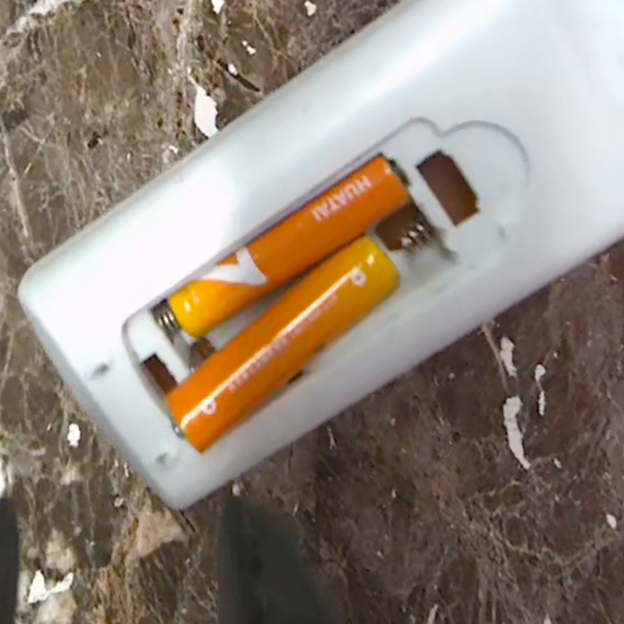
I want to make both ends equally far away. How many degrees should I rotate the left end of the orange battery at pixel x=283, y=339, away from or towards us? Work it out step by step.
Ends: left x=181, y=432; right x=384, y=248
Axis, right to left (right, down, forward): [-0.76, 0.65, 0.00]
Result: turn it towards us by 3°
